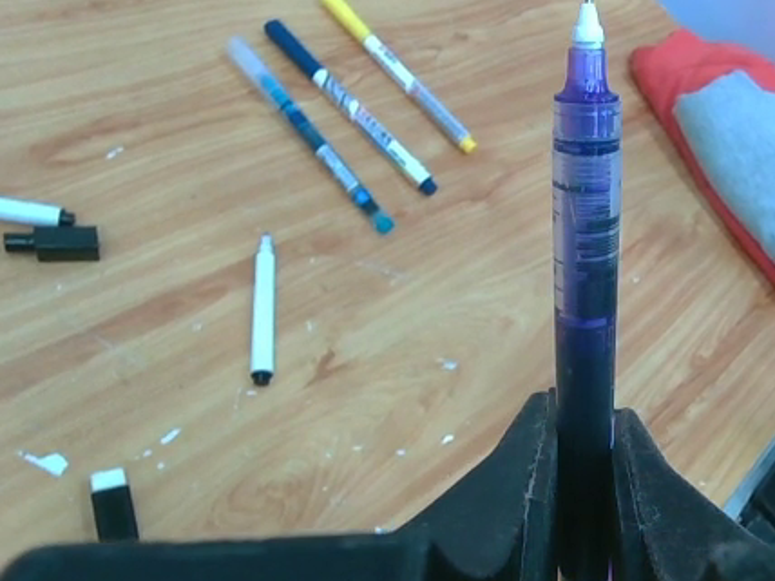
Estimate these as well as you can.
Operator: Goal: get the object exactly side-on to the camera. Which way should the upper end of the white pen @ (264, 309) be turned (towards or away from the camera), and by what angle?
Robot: turn it towards the camera by 31°
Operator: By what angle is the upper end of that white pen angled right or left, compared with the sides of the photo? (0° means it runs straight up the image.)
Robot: right by 1°
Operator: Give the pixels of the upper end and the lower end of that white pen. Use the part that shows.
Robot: (265, 234) and (263, 384)
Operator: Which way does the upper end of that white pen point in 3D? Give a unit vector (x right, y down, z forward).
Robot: x=-0.06, y=-0.84, z=0.53
